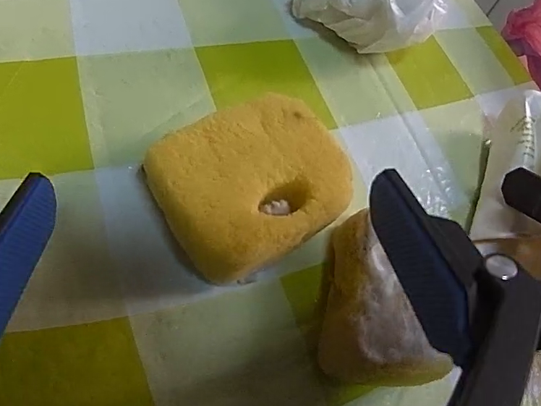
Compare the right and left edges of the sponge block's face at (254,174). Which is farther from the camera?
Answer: the right edge
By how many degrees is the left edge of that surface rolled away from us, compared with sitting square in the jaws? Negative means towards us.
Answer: -12
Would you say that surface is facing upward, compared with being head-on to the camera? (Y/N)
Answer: Y
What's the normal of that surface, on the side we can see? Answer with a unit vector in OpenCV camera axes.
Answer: (0.32, -0.39, -0.86)
